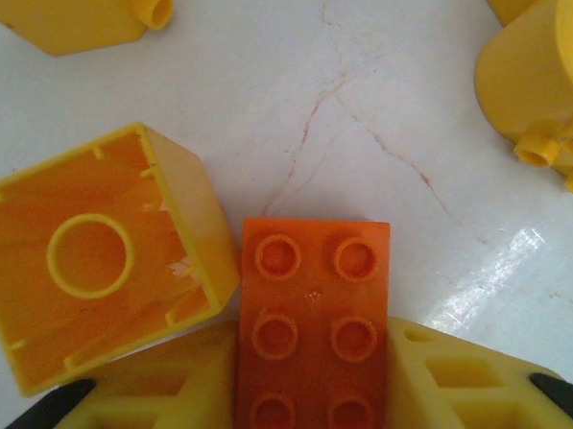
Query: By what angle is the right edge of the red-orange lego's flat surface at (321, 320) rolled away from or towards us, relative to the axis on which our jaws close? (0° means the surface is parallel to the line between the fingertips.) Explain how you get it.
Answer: Normal (right, down, forward): [-0.02, -0.03, -1.00]
Line between the fingertips: [1.00, -0.01, -0.06]
Result: away by 2 deg
